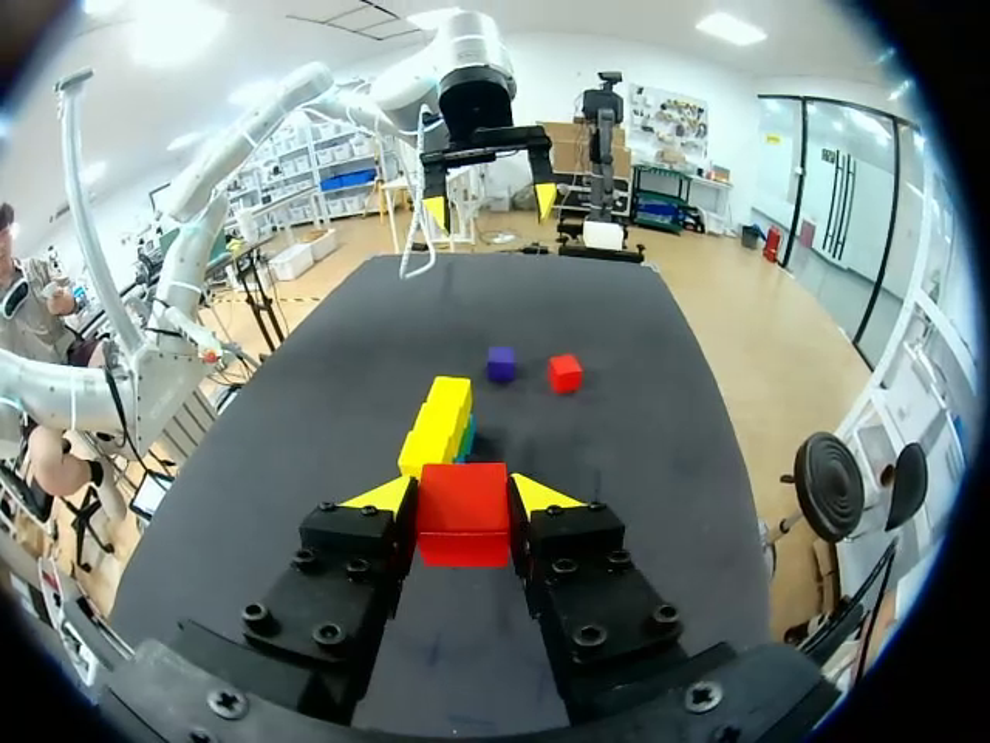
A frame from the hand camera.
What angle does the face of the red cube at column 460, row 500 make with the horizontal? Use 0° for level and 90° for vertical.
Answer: 9 degrees
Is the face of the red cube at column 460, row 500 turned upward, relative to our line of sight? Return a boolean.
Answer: true
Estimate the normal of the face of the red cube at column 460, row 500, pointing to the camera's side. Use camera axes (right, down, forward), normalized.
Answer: x=0.01, y=-0.83, z=-0.55
